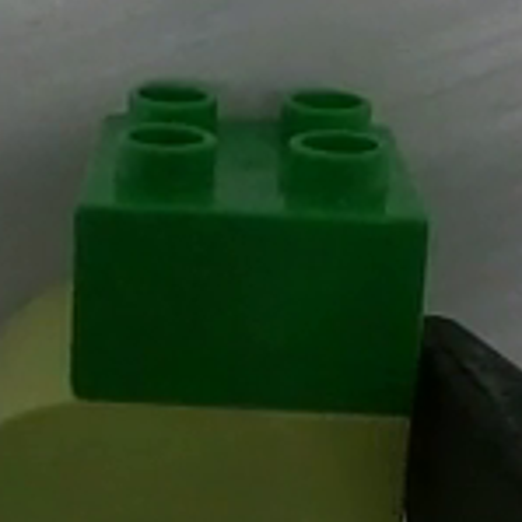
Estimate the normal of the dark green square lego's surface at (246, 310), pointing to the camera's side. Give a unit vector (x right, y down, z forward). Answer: [0.03, 0.36, -0.93]
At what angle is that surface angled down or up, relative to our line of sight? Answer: 23° down.
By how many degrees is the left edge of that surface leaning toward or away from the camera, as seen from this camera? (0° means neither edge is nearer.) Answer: 1° toward the camera.
